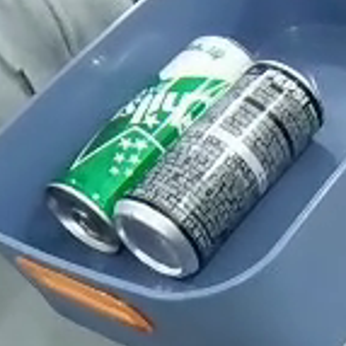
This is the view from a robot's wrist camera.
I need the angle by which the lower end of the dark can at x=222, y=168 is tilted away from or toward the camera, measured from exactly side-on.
toward the camera by 29°
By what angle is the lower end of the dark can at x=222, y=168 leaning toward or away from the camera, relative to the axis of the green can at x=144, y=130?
toward the camera by 6°
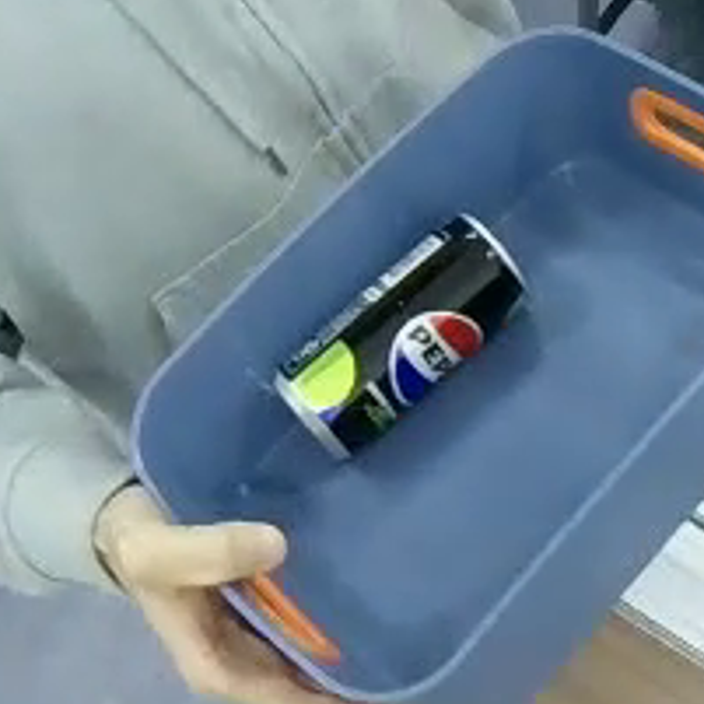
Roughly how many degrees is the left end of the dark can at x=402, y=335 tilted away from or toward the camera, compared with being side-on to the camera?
toward the camera by 9°
